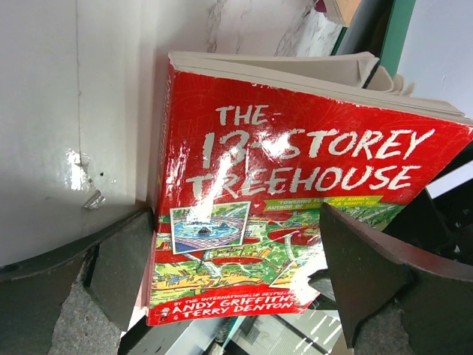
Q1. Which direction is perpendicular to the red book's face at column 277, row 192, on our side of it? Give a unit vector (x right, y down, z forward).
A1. (0.15, 0.68, -0.72)

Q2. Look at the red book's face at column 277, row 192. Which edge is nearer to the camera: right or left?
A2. Left

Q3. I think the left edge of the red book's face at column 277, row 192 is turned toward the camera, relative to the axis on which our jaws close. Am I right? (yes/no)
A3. Yes

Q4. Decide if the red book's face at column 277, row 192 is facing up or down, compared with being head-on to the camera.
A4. Down

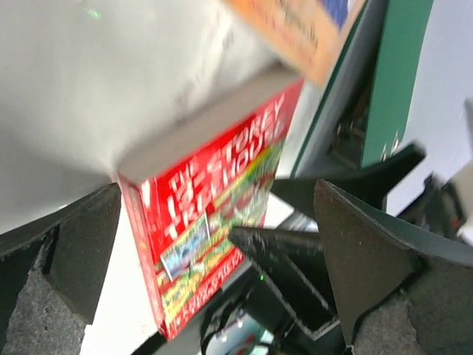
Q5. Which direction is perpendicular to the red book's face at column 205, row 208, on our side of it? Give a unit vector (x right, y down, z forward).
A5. (0.76, 0.51, -0.40)

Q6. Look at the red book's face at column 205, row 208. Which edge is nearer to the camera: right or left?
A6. Left

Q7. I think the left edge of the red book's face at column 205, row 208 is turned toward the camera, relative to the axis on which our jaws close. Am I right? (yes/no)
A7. Yes

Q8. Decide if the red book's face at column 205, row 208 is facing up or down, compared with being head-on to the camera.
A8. Down

